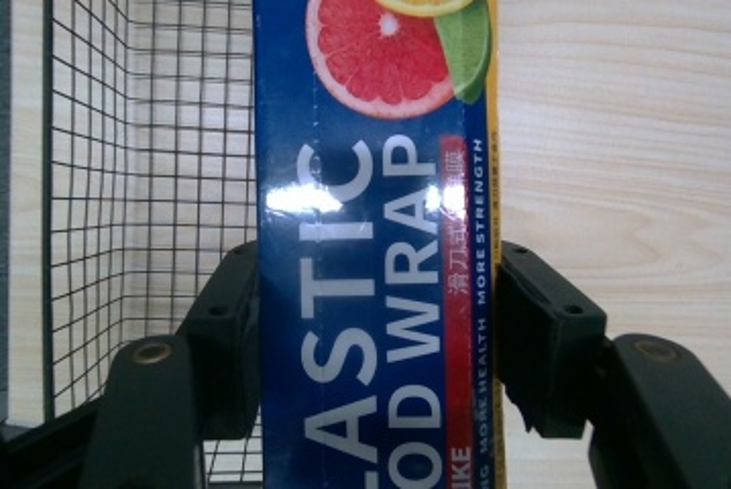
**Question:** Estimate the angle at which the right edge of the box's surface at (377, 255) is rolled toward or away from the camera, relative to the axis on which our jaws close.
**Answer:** 1° away.

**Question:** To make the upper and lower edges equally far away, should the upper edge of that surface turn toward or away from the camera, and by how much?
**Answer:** 0°.

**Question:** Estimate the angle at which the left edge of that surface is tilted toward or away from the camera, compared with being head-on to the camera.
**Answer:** 7° toward.

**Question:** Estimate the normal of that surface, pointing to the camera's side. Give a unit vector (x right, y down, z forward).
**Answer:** [0.09, -0.02, -1.00]

